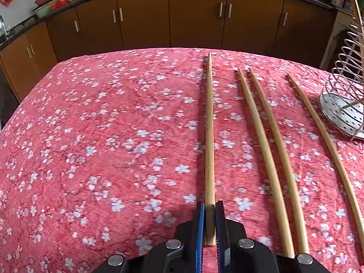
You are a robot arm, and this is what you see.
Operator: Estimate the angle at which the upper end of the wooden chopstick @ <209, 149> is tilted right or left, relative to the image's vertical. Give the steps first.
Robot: Ends: upper <209, 53>; lower <209, 245>
Result: 0°.
